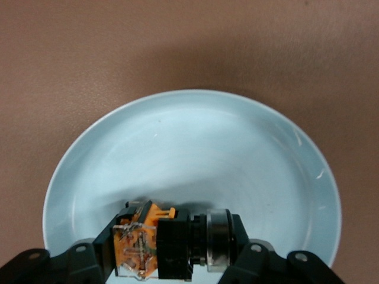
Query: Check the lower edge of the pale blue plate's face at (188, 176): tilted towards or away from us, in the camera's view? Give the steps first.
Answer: Normal (right, down, forward): [0.01, 0.25, -0.97]
Result: Away
